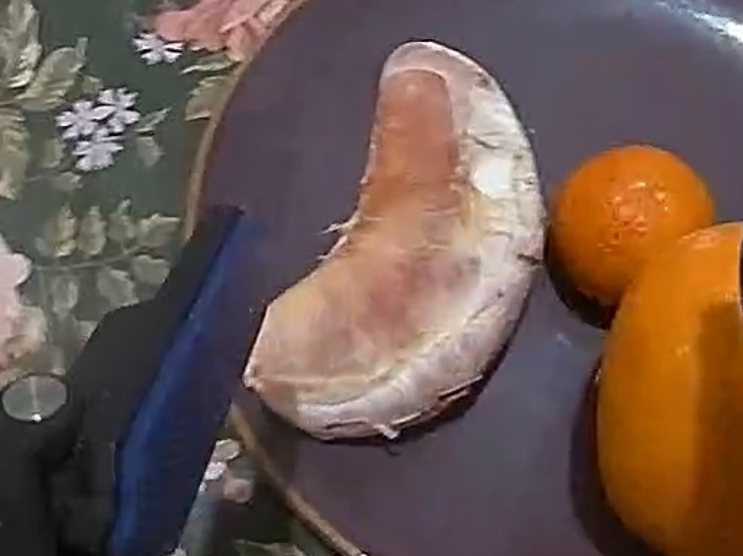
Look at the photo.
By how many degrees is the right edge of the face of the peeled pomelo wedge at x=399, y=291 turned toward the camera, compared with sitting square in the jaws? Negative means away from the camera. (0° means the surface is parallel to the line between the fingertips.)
5

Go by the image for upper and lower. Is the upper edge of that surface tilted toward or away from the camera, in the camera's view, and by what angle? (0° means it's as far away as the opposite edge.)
29 degrees away from the camera

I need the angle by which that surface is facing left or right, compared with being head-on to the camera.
11 degrees left

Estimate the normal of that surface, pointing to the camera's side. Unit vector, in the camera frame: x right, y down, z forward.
(-0.19, -0.49, -0.85)

